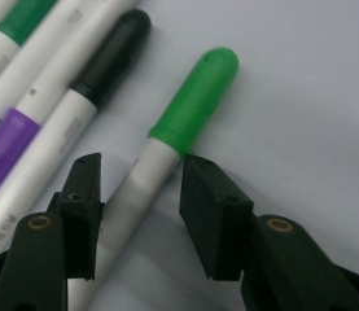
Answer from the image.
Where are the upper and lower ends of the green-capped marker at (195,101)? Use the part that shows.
(228,49) and (166,147)
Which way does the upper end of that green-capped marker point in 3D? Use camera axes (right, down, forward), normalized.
[0.51, -0.84, 0.19]
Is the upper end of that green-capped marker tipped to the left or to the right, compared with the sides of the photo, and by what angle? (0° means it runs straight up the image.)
32° right.
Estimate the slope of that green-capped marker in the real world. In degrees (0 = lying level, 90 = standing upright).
2°.
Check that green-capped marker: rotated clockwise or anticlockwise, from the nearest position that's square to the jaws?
Clockwise.
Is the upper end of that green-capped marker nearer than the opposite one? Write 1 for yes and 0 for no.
0
